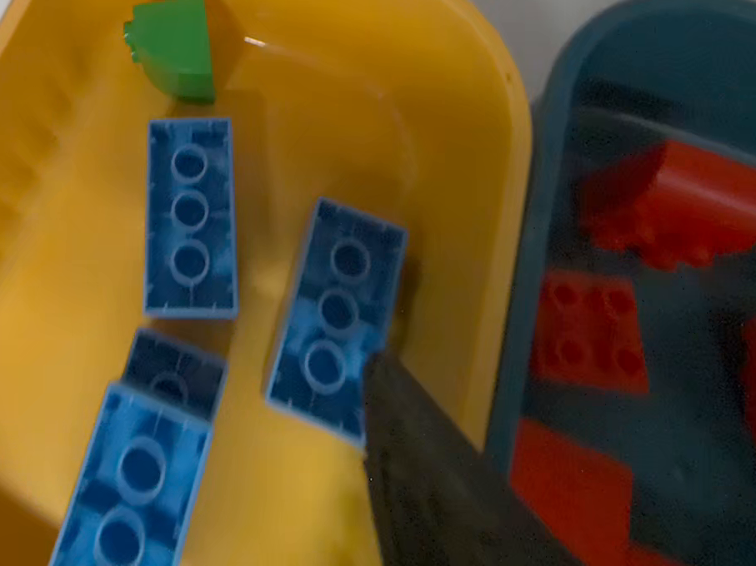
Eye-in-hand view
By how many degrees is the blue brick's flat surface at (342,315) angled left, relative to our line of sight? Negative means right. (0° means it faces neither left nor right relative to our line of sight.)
-7
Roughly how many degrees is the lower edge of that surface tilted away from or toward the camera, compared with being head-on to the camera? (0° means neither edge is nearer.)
3 deg toward the camera
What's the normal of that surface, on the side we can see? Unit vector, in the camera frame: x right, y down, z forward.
(0.17, -0.10, -0.98)
